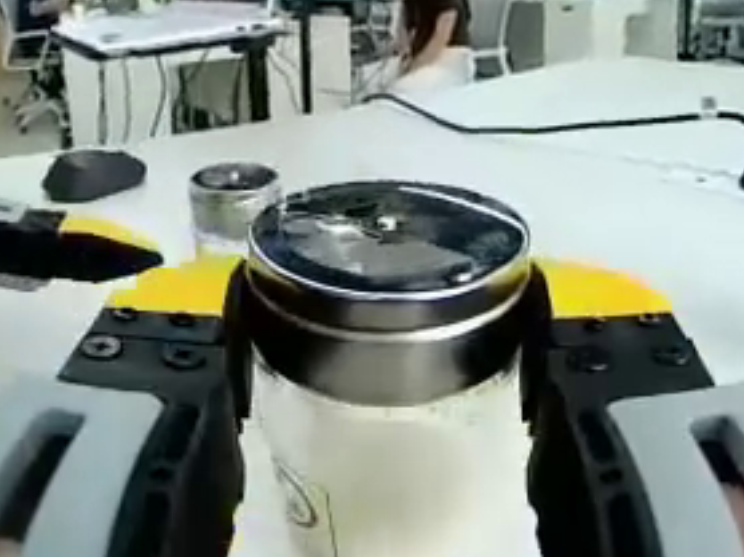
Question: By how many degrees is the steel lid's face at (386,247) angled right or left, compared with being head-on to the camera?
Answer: 0°

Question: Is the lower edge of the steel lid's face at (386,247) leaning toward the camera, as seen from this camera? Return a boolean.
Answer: True

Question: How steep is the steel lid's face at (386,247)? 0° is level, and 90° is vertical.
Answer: 4°

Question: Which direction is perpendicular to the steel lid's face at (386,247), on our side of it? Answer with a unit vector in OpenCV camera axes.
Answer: (-0.01, -0.83, -0.56)

